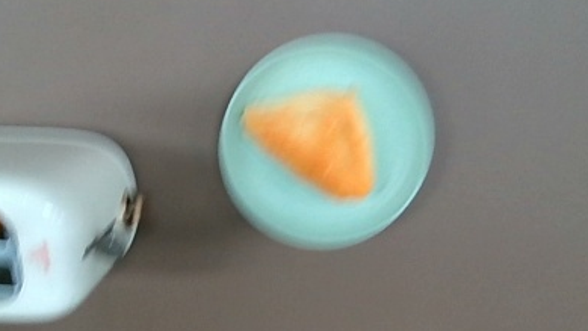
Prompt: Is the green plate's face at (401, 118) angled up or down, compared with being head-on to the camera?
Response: down

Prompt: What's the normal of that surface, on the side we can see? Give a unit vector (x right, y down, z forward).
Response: x=-0.08, y=0.23, z=-0.97

